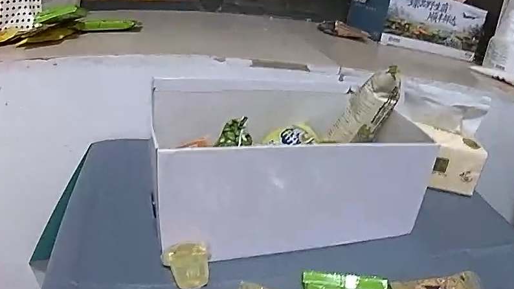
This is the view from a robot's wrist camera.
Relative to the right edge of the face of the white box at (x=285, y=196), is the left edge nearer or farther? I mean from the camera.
nearer
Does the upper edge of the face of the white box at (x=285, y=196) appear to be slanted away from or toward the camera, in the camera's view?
toward the camera
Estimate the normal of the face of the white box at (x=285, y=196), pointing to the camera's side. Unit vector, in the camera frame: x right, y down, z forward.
x=0.26, y=0.44, z=-0.86
